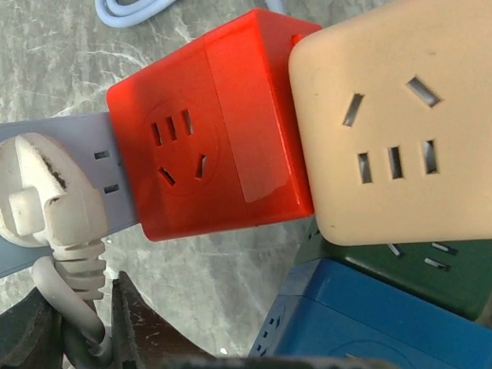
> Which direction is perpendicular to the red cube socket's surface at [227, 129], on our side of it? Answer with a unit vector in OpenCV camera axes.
[-0.42, 0.17, -0.89]
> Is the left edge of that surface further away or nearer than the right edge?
Further away.
